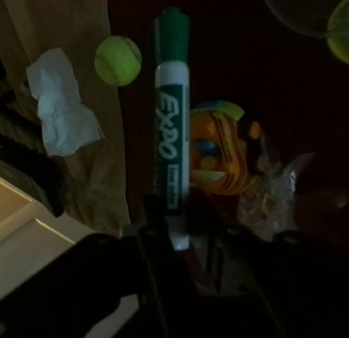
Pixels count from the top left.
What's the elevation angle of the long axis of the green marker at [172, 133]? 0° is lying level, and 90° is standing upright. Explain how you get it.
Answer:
Ends: upper [172, 7]; lower [172, 249]
Axis, lower to upper (right, down, forward): [0.00, -1.00, -0.03]
Up: [-0.54, 0.50, -0.68]
Result: 28°
